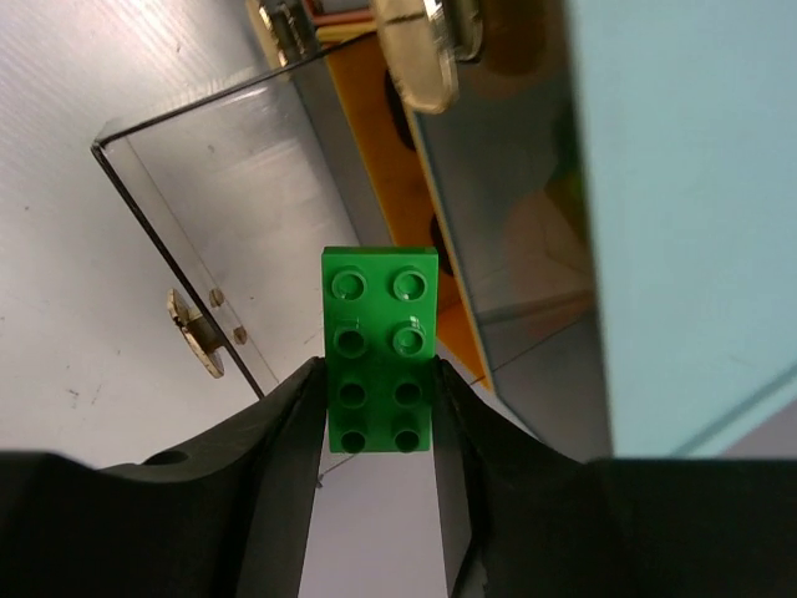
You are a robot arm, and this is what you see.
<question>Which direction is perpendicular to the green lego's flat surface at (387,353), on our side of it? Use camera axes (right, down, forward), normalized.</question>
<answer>x=0.04, y=0.28, z=-0.96</answer>
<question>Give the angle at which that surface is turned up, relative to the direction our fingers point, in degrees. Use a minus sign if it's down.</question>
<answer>34</answer>
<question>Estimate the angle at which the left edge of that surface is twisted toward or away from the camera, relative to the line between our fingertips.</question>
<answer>Toward the camera by 3°</answer>
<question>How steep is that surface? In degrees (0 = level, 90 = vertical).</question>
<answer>25°</answer>
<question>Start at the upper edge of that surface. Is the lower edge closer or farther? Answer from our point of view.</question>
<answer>Farther</answer>
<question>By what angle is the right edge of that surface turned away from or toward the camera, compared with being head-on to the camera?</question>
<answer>Away from the camera by 1°</answer>
